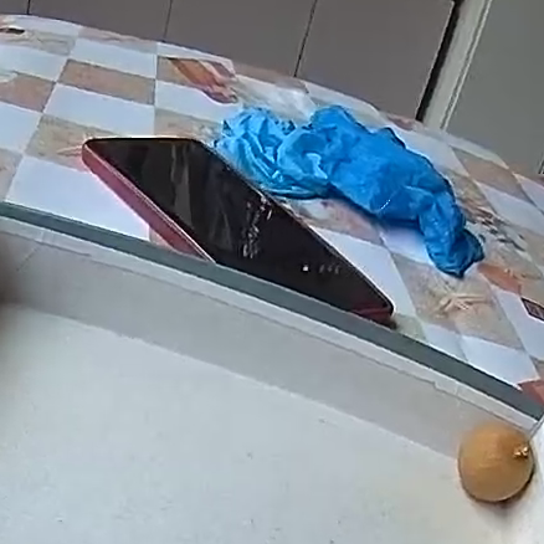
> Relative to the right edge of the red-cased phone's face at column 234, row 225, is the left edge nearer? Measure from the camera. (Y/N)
Y
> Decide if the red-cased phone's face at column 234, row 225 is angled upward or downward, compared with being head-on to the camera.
Upward
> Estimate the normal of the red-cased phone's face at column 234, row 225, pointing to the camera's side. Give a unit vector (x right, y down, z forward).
(0.31, -0.83, -0.47)
